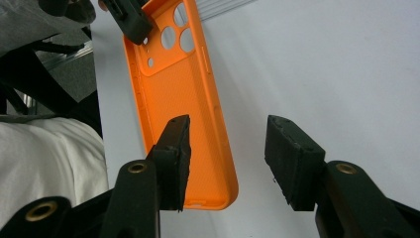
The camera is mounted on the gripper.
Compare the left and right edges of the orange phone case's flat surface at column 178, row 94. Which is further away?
Left.
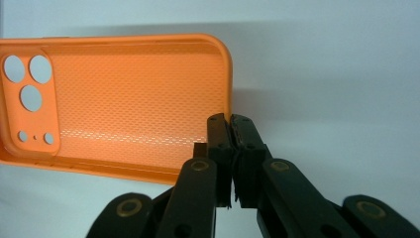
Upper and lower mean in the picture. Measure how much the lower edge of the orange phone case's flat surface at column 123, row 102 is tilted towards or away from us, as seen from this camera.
6° away.
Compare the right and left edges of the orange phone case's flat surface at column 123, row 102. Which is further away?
Left.
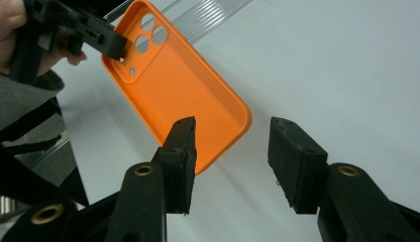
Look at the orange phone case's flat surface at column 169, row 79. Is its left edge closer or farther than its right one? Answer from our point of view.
Farther.
